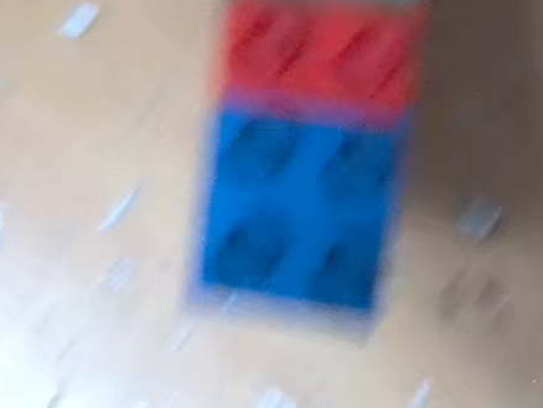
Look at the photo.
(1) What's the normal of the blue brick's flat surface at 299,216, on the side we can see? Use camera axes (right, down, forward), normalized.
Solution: (-0.08, 0.06, -1.00)
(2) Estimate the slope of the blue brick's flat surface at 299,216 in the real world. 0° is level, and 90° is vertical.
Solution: 1 deg
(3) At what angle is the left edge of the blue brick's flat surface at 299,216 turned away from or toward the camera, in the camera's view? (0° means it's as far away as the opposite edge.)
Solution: away by 2 deg
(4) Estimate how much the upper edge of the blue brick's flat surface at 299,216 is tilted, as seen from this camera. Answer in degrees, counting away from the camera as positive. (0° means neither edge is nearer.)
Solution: -4
